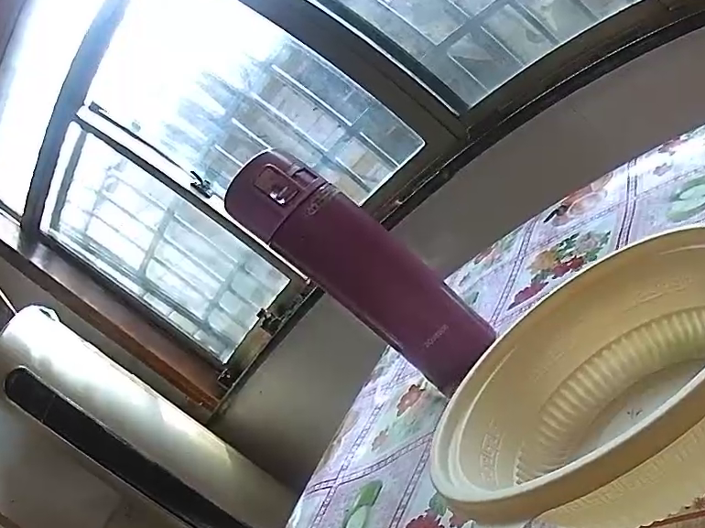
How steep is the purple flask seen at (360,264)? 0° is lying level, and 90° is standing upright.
89 deg
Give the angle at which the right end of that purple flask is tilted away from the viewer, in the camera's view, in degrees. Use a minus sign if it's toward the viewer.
3
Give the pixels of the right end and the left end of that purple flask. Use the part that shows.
(473,371) and (244,166)
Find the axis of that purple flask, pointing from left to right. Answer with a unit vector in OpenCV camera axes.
x=0.72, y=0.69, z=0.03
